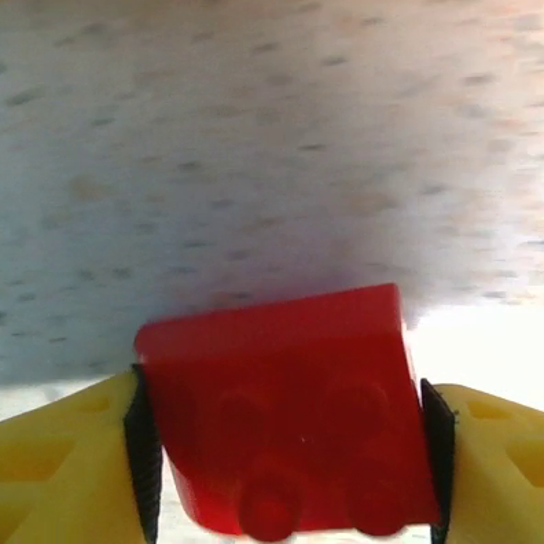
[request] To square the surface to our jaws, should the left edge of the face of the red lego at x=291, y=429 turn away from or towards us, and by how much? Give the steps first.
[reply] Normal (right, down, forward): x=-0.13, y=0.04, z=-0.99
Line between the fingertips: x=1.00, y=0.00, z=-0.05
Result: turn it 5° towards us
